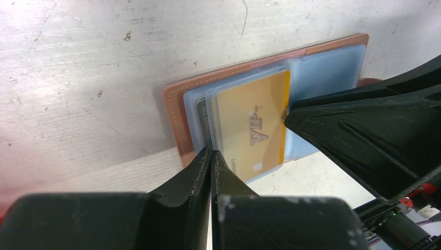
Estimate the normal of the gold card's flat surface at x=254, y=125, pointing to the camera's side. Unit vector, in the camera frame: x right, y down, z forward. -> [0.39, 0.44, -0.81]
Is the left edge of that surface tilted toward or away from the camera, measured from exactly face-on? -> toward
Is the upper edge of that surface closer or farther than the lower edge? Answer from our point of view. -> closer
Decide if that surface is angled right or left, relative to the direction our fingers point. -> right
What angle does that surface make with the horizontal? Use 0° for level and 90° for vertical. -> 4°
